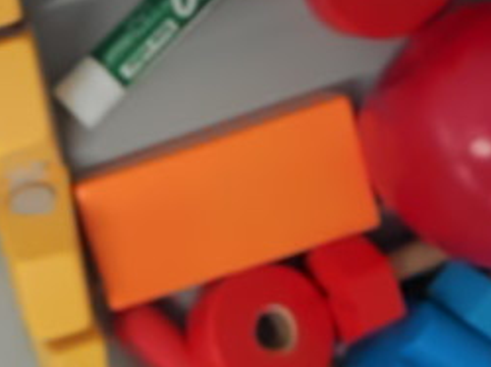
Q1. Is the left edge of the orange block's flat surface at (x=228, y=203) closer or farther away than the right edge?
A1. closer

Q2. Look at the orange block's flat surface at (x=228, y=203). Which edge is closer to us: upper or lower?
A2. the upper edge

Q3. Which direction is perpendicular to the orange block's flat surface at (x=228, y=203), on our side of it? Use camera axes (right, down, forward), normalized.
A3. (0.24, 0.15, -0.96)

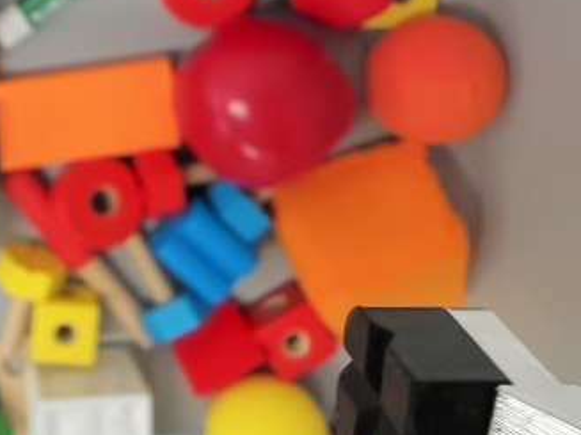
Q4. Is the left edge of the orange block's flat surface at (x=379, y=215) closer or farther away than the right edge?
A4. closer

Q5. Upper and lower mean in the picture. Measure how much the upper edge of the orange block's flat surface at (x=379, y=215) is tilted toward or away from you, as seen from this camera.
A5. 14° away from me

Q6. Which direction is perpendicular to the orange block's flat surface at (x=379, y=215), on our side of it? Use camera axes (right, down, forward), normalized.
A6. (0.12, -0.23, -0.97)

